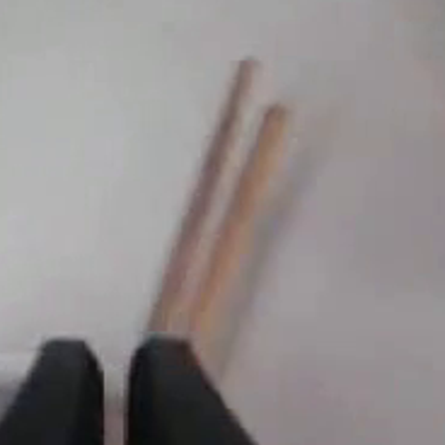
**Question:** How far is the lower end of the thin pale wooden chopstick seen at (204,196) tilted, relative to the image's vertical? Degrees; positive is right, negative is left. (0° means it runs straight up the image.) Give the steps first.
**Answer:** Ends: lower (157,334); upper (250,59)
Result: -18

